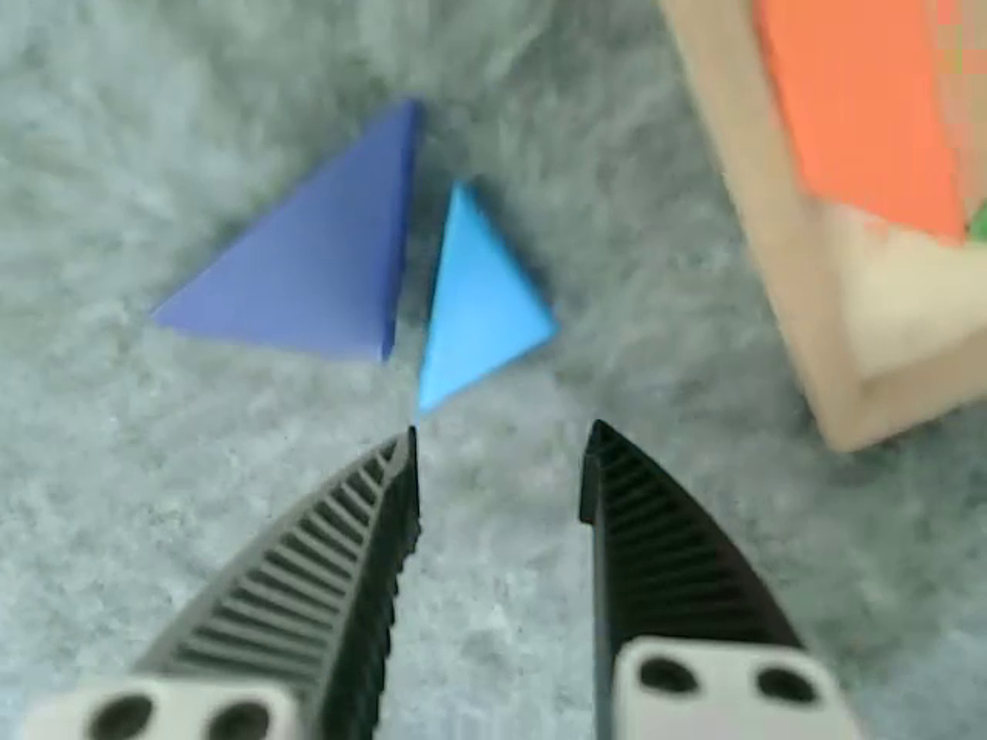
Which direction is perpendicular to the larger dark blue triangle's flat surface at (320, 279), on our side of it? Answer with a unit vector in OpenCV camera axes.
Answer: x=-0.01, y=0.38, z=-0.93
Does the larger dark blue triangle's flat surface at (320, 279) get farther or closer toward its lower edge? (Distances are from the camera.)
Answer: Farther
